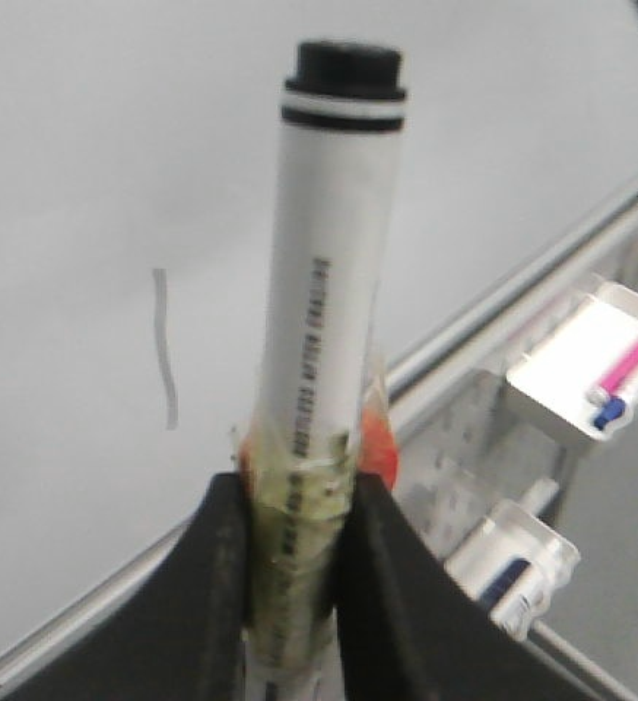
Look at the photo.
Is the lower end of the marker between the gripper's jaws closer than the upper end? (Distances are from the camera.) No.
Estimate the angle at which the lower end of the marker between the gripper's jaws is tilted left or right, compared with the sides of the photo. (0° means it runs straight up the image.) Left by 6°.
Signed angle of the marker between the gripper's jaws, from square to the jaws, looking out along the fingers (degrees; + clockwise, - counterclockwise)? 3
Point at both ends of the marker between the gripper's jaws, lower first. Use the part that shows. (278, 700) and (350, 42)
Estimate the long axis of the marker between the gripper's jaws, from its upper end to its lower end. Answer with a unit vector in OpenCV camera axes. (-0.10, 0.90, 0.41)
